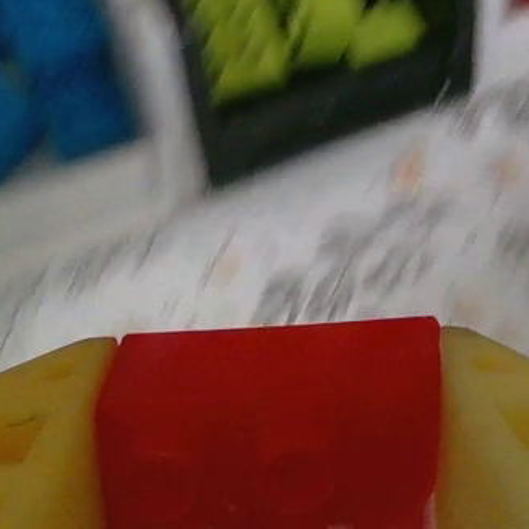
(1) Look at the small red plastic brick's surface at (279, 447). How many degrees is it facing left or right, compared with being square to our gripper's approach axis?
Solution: Right by 1°.
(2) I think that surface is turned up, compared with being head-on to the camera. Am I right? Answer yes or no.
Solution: No.
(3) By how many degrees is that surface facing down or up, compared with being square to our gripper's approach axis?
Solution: Up by 15°.
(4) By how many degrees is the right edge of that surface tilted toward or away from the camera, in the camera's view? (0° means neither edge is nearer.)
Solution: Away by 3°.
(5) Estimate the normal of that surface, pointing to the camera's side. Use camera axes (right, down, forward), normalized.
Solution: x=0.02, y=0.37, z=-0.93
